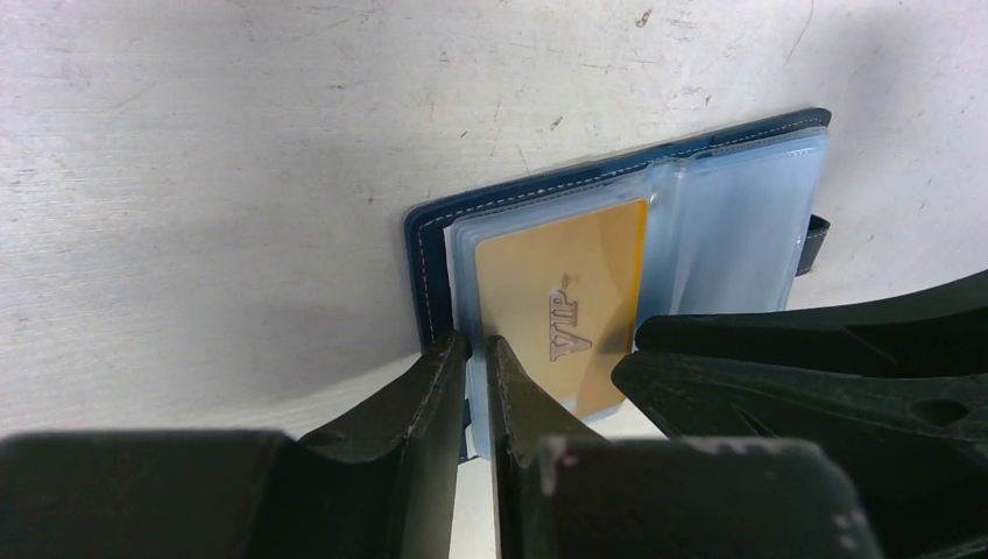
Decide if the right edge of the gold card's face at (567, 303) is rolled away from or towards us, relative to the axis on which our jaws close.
away
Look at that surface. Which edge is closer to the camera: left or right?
left
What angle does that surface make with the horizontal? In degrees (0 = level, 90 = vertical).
7°
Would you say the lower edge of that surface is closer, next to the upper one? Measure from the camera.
nope
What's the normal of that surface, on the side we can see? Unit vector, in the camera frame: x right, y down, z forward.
(0.38, 0.44, -0.81)
